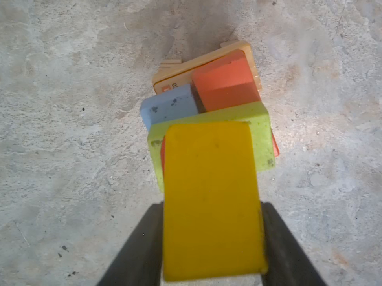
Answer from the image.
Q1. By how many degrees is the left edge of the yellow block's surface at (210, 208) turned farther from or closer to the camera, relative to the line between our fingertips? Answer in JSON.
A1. {"direction": "none", "degrees": 0}

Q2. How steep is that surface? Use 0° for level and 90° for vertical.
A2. 43°

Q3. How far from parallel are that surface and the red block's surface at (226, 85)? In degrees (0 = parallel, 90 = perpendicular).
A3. 40°

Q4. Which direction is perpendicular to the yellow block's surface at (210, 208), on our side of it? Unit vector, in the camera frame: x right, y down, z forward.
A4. x=-0.05, y=-0.22, z=-0.97

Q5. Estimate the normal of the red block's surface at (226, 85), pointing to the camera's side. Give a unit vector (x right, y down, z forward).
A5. x=-0.01, y=0.46, z=-0.89

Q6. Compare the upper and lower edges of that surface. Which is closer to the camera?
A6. the upper edge

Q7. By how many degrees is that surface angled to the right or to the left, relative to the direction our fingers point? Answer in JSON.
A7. {"direction": "right", "degrees": 3}

